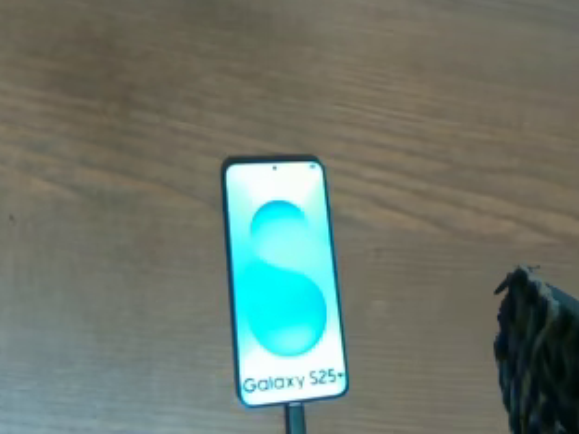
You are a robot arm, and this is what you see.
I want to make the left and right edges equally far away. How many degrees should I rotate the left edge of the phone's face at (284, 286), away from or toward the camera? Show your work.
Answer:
Normal (right, down, forward): (0.33, -0.12, -0.94)
Result: turn it 19° away from the camera
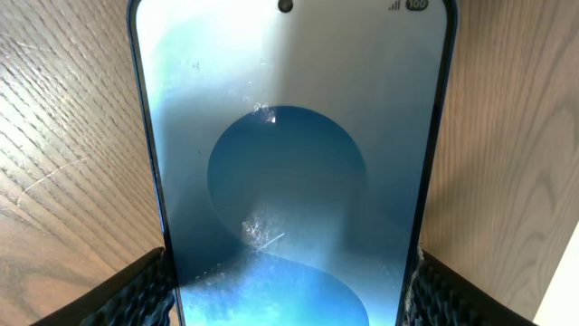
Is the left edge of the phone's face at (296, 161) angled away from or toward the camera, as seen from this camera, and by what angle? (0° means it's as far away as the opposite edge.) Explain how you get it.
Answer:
Normal (right, down, forward): (-0.05, 0.34, -0.94)
Result: 2° away
